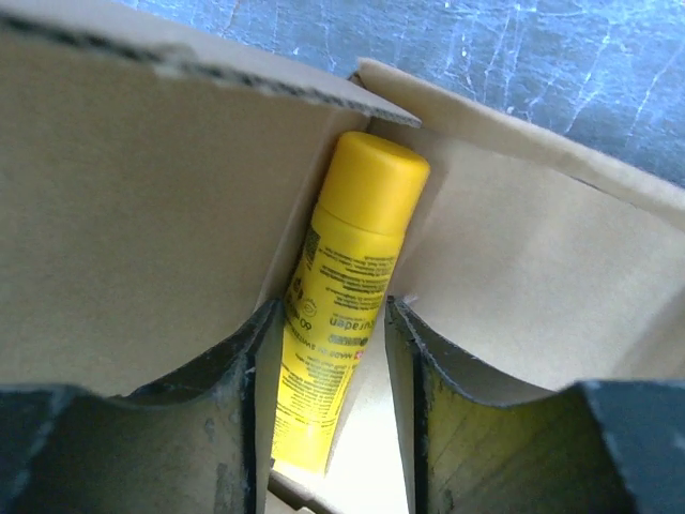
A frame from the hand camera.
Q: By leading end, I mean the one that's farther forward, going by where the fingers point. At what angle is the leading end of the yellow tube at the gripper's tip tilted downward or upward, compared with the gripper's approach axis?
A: 62° up.
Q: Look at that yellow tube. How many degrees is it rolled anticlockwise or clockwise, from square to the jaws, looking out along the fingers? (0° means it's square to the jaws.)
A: 17° clockwise.
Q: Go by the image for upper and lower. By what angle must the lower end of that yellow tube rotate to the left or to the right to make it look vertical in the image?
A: Turn it 16° right.
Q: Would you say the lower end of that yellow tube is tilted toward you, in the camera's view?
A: Nope.
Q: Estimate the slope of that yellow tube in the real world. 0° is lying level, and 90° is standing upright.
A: 1°.
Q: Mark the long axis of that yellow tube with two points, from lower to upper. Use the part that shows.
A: x=289, y=465 and x=383, y=139
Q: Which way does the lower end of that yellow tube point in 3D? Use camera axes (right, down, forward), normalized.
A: x=-0.25, y=0.90, z=0.36
